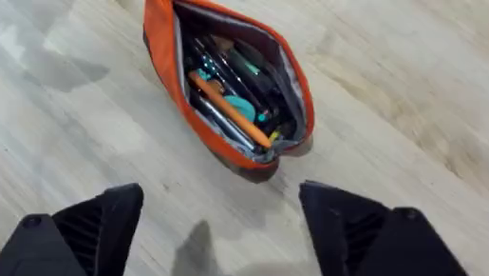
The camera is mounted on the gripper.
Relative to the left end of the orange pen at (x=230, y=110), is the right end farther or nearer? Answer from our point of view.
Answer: Nearer.
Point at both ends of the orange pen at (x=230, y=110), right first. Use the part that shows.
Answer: (x=269, y=147) and (x=189, y=72)
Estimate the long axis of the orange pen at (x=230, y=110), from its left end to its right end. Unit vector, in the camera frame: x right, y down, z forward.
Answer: (0.69, 0.66, -0.30)
